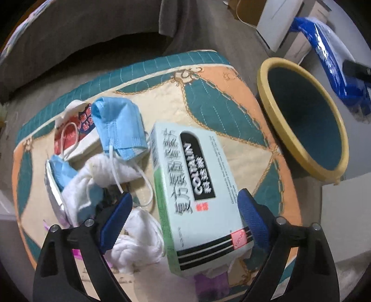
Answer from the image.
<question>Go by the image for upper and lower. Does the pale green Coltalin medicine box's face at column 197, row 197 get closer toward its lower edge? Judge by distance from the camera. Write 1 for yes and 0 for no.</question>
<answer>1</answer>
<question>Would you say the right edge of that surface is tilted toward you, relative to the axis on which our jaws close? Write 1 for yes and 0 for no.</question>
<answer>0</answer>
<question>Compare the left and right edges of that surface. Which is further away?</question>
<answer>Right.</answer>
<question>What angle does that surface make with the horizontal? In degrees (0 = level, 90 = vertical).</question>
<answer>24 deg.</answer>
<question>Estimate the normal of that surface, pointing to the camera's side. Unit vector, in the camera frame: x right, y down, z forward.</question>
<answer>x=0.38, y=-0.49, z=-0.78</answer>
